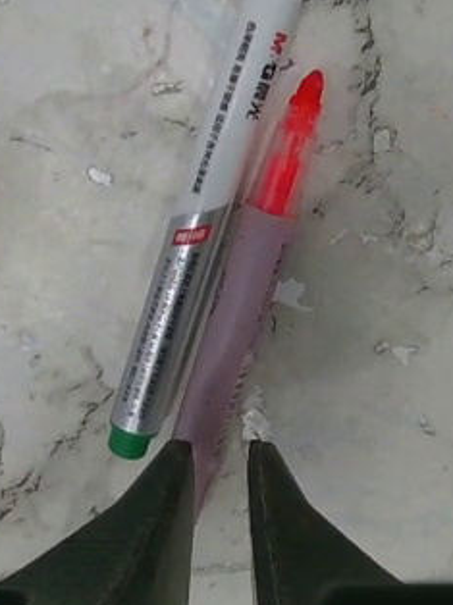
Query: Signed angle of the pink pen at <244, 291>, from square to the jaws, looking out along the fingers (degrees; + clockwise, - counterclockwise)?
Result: 19
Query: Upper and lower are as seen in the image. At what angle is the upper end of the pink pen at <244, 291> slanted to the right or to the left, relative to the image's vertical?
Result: right by 18 degrees
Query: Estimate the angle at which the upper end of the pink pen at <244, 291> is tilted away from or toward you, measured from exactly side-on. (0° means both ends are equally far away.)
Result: toward by 20 degrees
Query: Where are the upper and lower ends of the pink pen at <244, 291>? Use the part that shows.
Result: <316, 71> and <176, 503>
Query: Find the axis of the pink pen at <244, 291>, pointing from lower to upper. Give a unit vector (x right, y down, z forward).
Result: (0.28, -0.90, -0.34)
